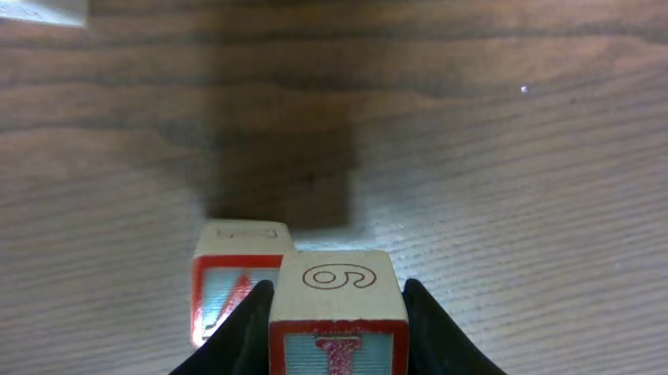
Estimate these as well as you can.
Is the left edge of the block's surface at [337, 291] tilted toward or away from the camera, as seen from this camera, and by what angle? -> 0 degrees.
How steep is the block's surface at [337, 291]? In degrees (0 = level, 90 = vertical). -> 81 degrees.
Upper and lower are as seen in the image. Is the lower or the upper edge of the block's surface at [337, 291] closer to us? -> The lower edge.
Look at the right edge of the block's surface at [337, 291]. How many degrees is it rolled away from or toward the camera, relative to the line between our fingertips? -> Toward the camera by 1 degree.
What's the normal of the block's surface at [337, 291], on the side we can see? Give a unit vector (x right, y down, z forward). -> (0.00, -0.94, -0.35)
